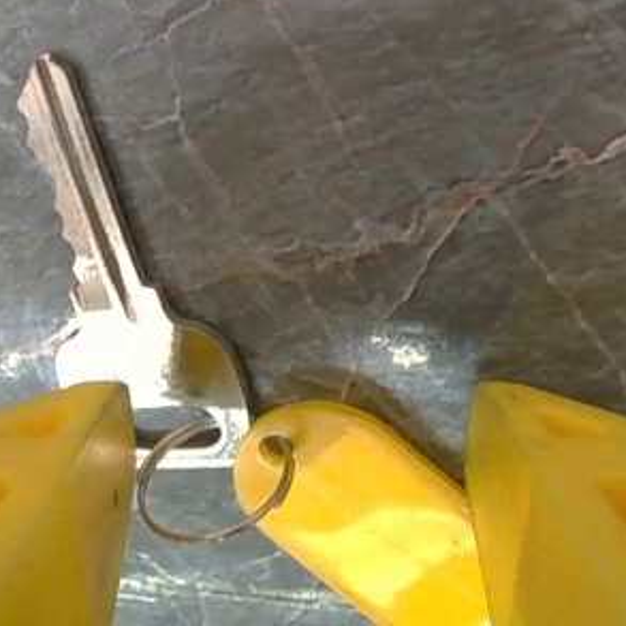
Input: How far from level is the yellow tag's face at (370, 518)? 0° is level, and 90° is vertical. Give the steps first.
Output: Normal (right, down, forward): (-0.21, 0.47, -0.86)
Up: (-0.24, 0.52, -0.82)
Result: 4°
